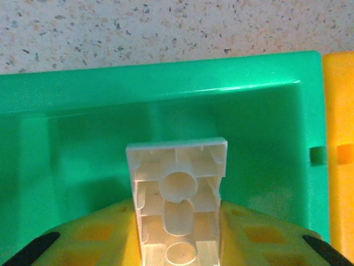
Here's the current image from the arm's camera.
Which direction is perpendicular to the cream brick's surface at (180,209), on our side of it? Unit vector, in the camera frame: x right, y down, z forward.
(0.01, 0.09, -1.00)
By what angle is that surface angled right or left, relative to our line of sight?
Right by 1°
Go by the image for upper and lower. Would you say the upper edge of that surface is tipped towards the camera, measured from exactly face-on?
Yes
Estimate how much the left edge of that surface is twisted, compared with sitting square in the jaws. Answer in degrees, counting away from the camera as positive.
-2
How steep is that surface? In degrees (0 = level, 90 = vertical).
11°
